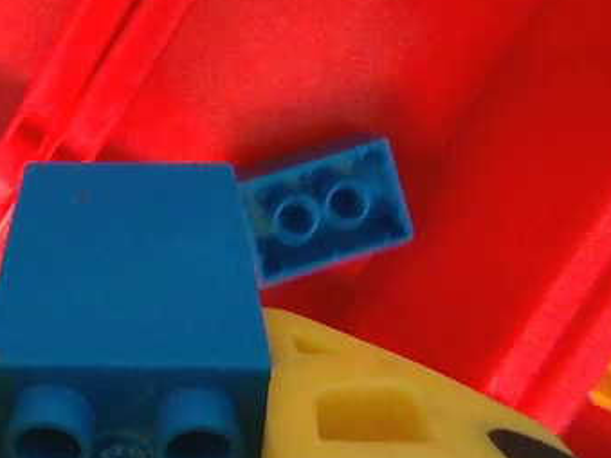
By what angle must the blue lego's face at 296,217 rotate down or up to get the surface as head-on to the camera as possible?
Turn it 8 degrees up.

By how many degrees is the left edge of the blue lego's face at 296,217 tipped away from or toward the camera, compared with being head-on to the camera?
13 degrees toward.

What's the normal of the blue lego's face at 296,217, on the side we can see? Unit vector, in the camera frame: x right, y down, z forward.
(0.24, 0.15, -0.96)

